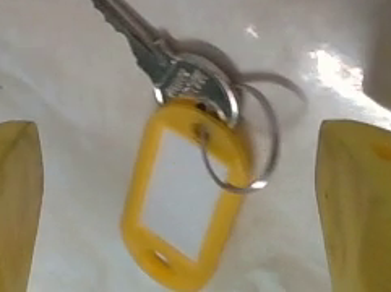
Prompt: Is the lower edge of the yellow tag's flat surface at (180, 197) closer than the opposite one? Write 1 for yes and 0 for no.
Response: 0

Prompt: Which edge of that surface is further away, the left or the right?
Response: left

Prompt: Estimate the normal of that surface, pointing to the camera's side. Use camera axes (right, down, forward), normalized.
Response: (-0.47, 0.56, -0.68)

